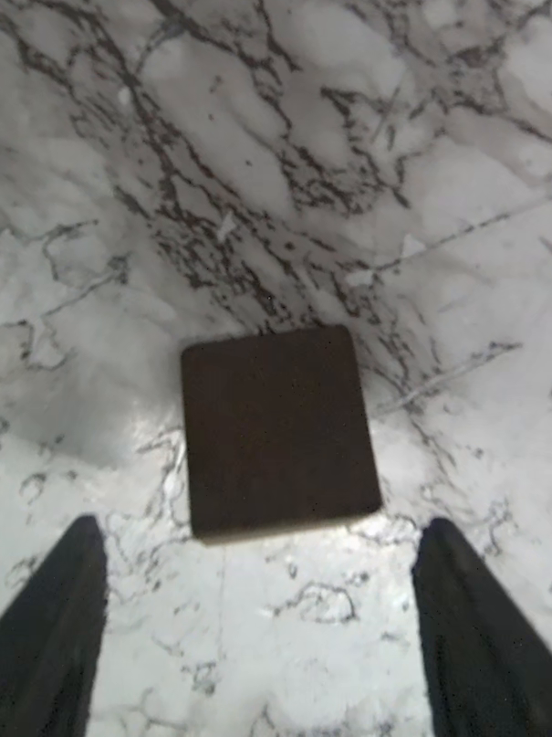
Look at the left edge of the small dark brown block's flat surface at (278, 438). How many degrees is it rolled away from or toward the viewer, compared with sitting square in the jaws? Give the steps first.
Normal (right, down, forward): (0.08, -0.22, -0.97)
Line between the fingertips: (1.00, -0.01, 0.04)
Result: Toward the viewer by 3 deg
